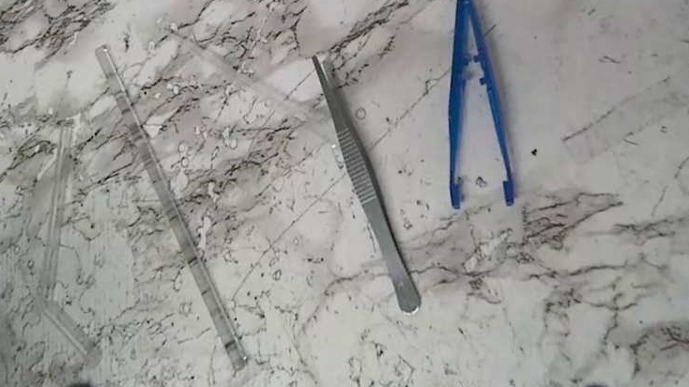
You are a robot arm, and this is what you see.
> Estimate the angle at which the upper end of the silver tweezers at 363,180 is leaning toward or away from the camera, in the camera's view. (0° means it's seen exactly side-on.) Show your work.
Ends: upper 317,56; lower 412,312
Axis, lower to upper (right, down, forward): (-0.36, -0.93, 0.12)
Result: 7 degrees away from the camera
